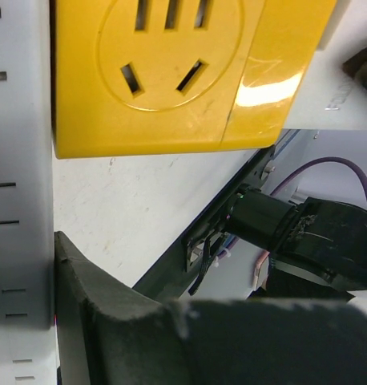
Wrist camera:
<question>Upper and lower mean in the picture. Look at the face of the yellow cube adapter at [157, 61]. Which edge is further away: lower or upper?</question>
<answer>Lower.</answer>
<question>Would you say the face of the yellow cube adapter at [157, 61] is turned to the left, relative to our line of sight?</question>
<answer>No.</answer>
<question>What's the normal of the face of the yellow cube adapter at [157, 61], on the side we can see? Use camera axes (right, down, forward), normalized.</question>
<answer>[0.34, 0.52, -0.78]</answer>
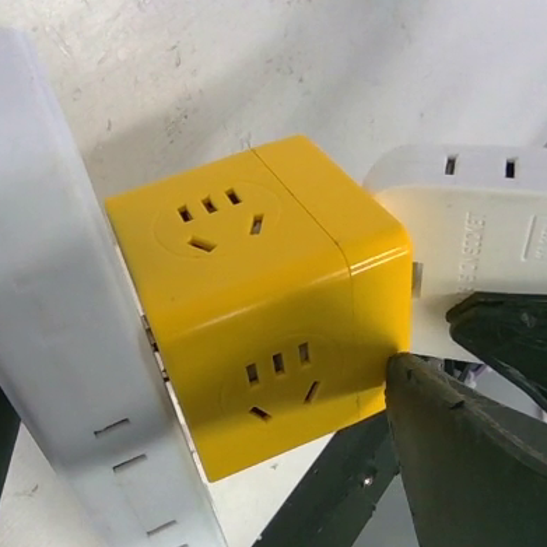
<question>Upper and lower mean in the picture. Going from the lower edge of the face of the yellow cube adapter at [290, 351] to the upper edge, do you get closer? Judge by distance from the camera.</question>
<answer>Yes.</answer>
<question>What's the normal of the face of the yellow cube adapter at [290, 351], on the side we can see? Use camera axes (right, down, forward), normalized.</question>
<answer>[0.36, 0.53, -0.76]</answer>
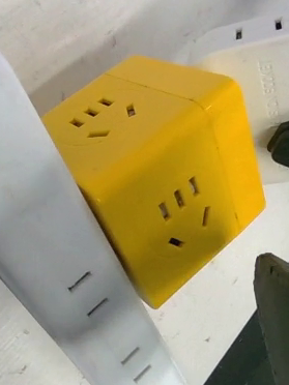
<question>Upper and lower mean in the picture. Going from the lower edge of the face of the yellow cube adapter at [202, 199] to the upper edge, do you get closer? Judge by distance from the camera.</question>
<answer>Yes.</answer>
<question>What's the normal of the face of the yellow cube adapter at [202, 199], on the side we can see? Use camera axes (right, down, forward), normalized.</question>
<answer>[0.58, 0.34, -0.74]</answer>
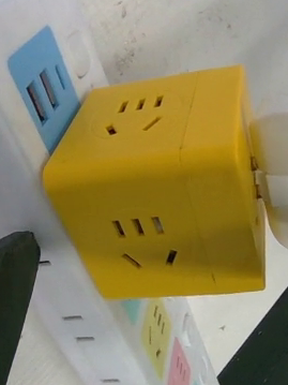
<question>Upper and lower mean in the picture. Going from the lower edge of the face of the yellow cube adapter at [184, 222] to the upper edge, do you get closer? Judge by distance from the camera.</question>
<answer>Yes.</answer>
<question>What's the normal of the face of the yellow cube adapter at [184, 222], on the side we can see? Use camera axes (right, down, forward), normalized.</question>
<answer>[-0.20, 0.60, -0.77]</answer>
